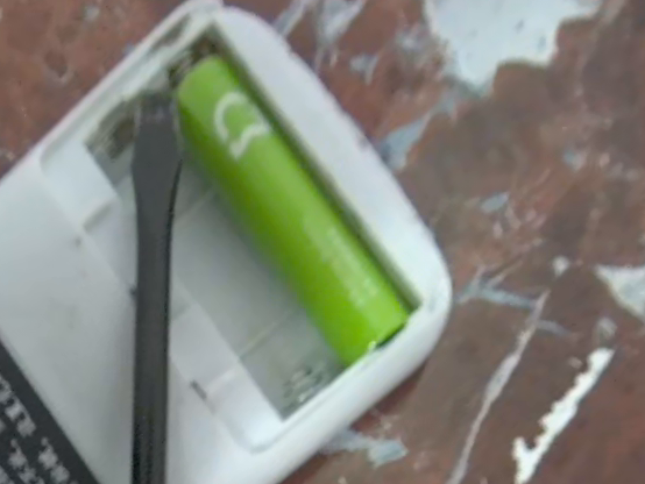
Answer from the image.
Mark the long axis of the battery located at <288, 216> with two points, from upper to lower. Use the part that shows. <184, 75> and <383, 344>
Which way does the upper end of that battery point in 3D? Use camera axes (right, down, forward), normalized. [-0.63, -0.72, 0.30]
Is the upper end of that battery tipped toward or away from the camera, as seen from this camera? away
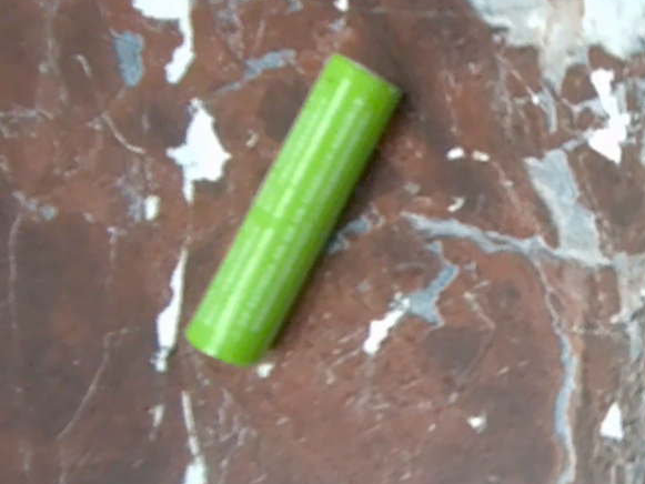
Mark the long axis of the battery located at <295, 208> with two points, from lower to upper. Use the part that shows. <219, 358> and <365, 68>
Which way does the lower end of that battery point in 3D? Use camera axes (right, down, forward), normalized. [-0.42, 0.88, 0.21]
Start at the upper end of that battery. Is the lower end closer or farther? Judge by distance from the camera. farther
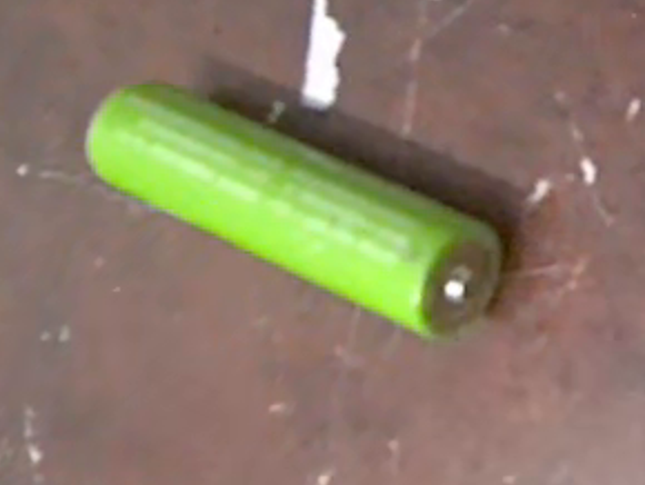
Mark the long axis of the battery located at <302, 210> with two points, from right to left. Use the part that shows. <491, 300> and <96, 112>
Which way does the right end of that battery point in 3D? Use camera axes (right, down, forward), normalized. [0.68, 0.35, -0.64]
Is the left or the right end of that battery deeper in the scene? left
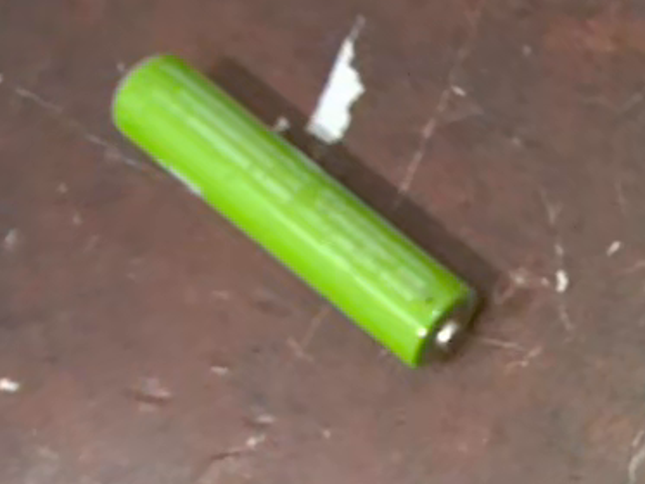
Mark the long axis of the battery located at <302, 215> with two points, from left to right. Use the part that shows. <127, 72> and <457, 341>
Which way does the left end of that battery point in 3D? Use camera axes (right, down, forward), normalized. [-0.71, -0.57, 0.41]
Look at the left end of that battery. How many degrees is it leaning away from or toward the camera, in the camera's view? away by 26 degrees
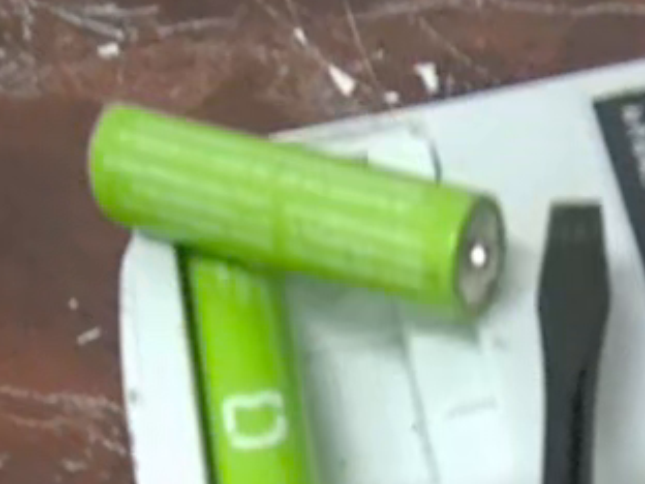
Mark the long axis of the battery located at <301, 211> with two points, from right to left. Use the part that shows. <501, 265> and <88, 155>
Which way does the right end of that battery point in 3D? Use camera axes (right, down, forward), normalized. [0.88, 0.18, -0.45]
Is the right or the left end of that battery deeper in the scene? left
